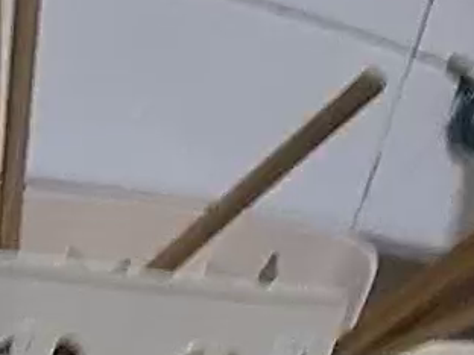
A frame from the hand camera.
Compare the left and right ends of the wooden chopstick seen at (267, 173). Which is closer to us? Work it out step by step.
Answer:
Ends: left (153, 274); right (381, 74)
Axis, right to left (right, down, forward): [-0.70, 0.64, 0.32]
Result: right
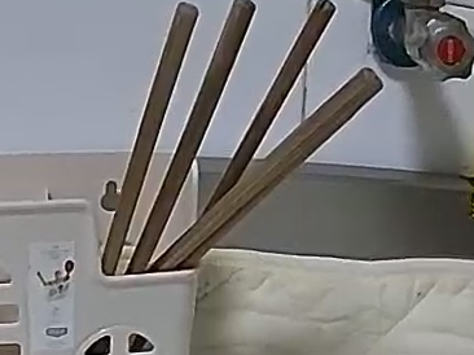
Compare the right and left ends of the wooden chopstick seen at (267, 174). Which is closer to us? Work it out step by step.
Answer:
Ends: left (156, 275); right (377, 74)
Axis, right to left (right, down, forward): [-0.62, 0.58, 0.53]
Result: right
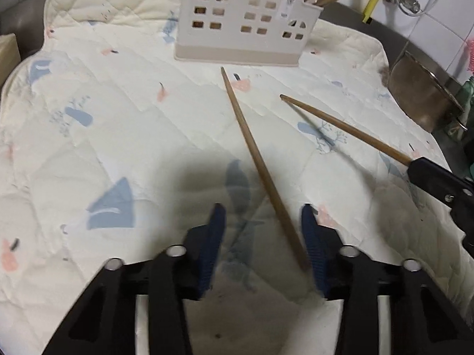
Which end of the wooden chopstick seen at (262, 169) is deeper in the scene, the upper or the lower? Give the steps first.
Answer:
Ends: upper (219, 67); lower (306, 270)
Axis, lower to upper (right, down, forward): [-0.30, -0.84, 0.45]
Result: upper
